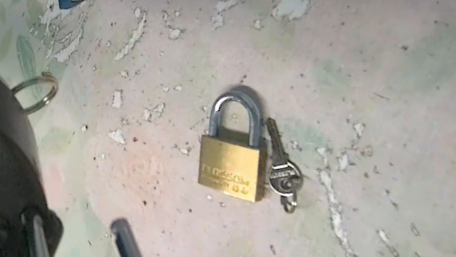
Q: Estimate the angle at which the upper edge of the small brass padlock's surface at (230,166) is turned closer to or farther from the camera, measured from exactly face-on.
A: Closer to the camera by 4 degrees
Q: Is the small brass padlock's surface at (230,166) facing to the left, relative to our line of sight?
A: Yes
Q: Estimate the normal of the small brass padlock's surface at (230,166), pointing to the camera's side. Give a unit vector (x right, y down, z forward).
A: (-0.51, 0.02, -0.86)
